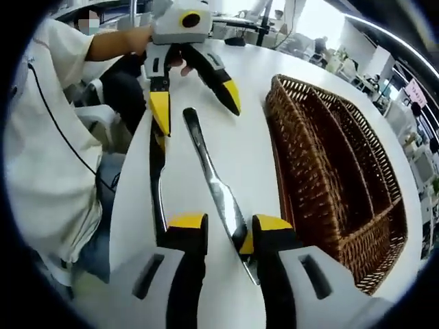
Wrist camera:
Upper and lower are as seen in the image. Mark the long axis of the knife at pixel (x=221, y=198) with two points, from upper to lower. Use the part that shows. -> (x=188, y=107) and (x=260, y=283)
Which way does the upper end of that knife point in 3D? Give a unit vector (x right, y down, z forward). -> [-0.35, -0.83, 0.44]
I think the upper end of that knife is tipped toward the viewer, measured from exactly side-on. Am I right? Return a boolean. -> false
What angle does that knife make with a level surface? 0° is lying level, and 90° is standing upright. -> 0 degrees
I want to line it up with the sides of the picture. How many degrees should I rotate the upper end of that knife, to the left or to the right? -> turn it 22 degrees to the right
